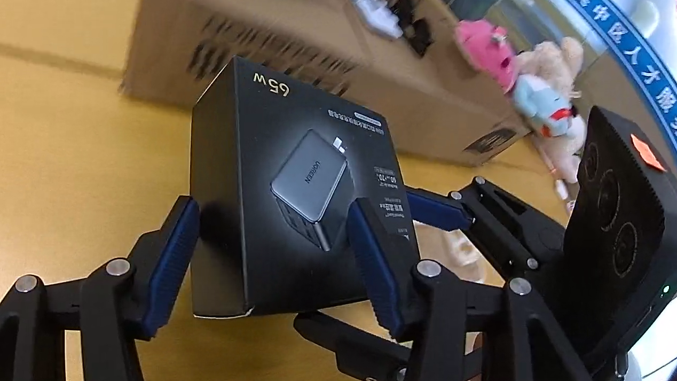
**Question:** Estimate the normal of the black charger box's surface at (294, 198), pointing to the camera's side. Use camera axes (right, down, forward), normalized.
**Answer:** x=0.69, y=-0.31, z=-0.66

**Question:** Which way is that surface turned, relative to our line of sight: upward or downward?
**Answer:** up

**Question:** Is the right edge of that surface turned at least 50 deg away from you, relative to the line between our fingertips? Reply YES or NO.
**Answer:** NO

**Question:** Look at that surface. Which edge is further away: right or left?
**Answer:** right

